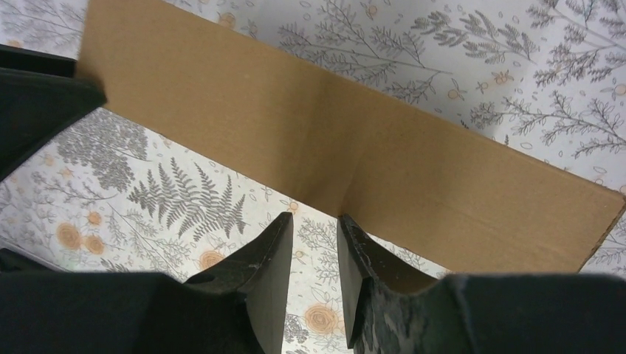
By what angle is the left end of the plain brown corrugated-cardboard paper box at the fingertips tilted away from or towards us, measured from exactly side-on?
Away by 7 degrees
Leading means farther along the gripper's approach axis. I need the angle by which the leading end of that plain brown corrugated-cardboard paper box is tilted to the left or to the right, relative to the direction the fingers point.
Left by 68 degrees
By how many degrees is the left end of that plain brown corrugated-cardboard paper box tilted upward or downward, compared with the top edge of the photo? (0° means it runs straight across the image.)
Up by 23 degrees
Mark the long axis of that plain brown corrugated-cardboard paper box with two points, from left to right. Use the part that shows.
(80,37) and (596,258)
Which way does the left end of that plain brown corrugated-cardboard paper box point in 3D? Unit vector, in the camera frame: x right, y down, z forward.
(-0.91, -0.40, 0.10)
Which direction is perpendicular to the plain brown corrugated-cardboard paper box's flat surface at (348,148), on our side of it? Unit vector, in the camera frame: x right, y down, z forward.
(-0.19, 0.20, -0.96)
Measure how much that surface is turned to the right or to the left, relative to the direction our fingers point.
Left by 12 degrees
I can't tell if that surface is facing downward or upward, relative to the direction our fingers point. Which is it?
Up
